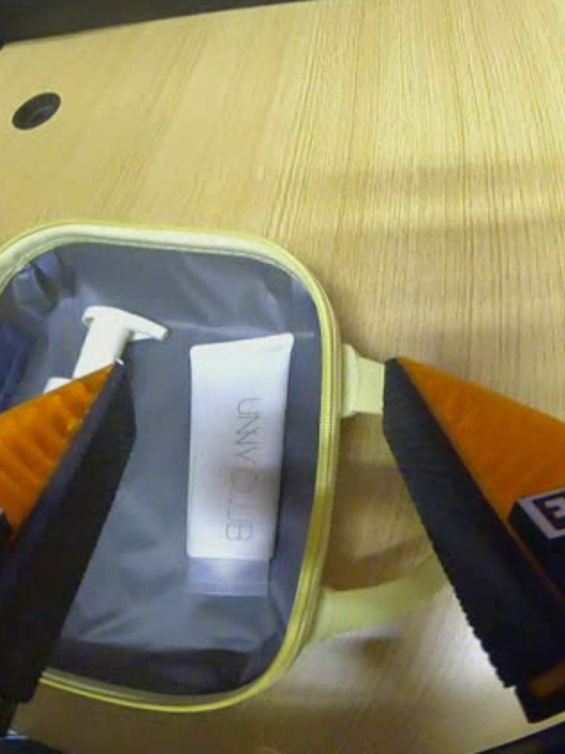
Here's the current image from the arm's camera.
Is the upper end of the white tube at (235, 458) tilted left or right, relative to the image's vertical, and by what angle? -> Right by 3 degrees.
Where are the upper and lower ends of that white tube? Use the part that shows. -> (240, 333) and (228, 579)
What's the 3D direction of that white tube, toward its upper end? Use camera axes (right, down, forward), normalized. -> (0.01, -0.98, 0.22)
